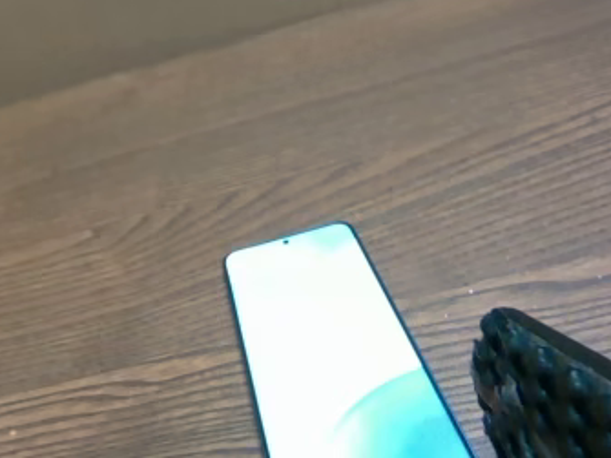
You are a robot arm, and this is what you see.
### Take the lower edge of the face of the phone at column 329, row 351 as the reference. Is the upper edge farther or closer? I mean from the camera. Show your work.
Normal (right, down, forward): (-0.16, -0.73, -0.67)
Result: farther

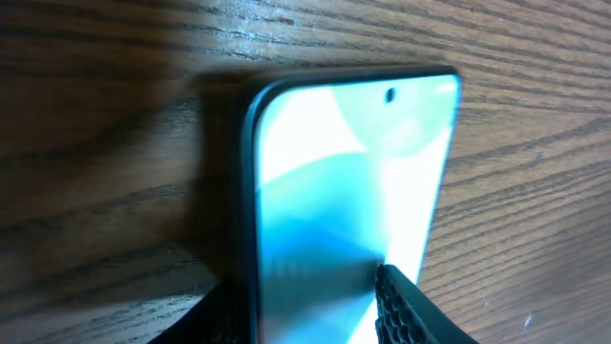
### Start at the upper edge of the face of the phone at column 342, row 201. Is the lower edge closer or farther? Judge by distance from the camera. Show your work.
Normal (right, down, forward): (0.48, 0.34, -0.81)
Result: farther

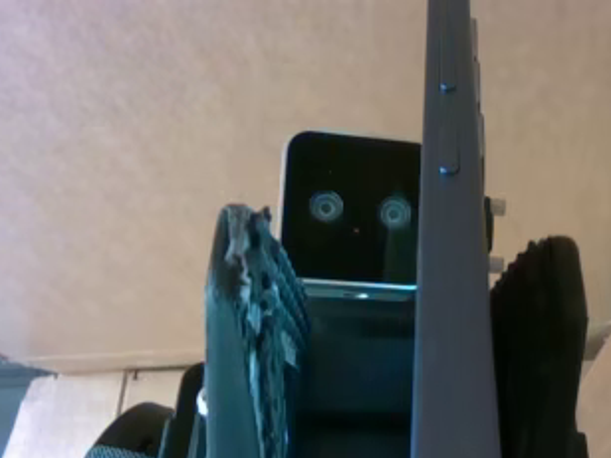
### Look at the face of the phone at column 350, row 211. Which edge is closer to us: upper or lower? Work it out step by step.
Normal (right, down, forward): (-0.04, -0.31, -0.95)
Result: the lower edge

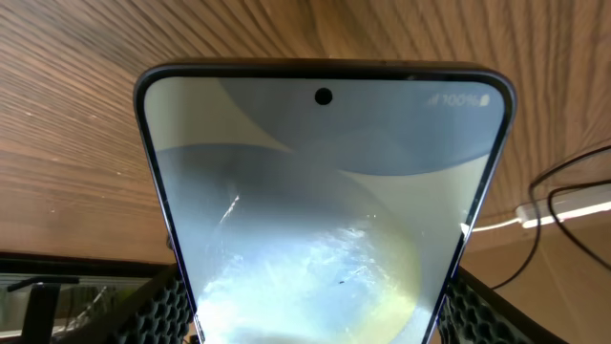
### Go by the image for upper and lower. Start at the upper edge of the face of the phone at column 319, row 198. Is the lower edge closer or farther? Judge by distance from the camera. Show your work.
Normal (right, down, forward): (-0.02, 0.48, -0.88)
Result: farther

